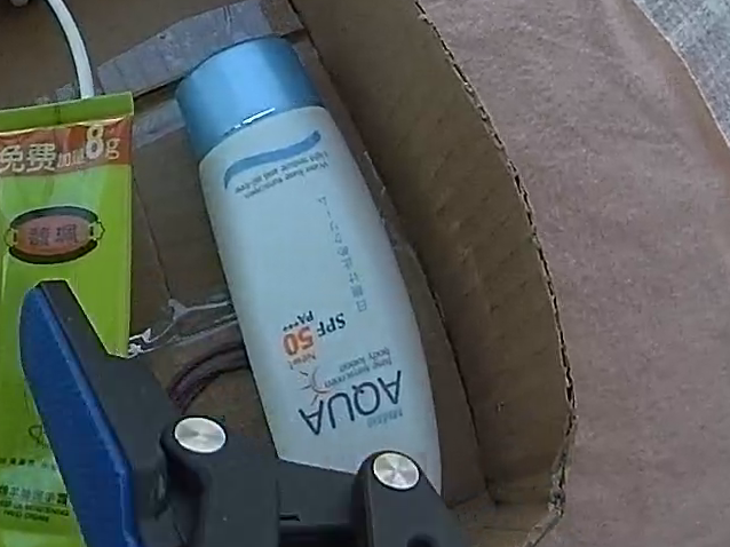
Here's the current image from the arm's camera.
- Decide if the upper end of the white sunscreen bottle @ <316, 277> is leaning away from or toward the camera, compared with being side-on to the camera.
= Away from the camera
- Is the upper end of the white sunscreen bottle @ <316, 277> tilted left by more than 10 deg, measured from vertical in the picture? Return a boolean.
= True
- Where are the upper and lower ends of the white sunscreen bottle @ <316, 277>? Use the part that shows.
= <222, 49> and <377, 513>
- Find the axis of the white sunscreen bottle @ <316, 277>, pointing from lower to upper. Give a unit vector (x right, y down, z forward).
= [-0.38, -0.89, 0.24]
